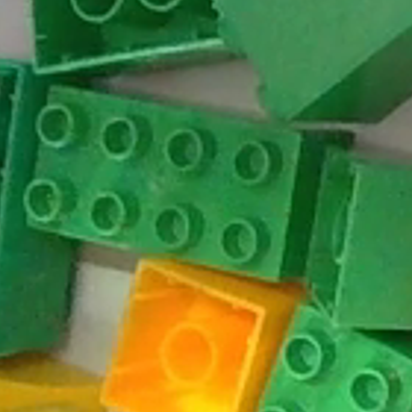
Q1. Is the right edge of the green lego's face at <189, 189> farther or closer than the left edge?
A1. Closer

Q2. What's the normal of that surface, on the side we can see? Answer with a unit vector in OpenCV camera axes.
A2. [-0.63, 0.06, -0.77]

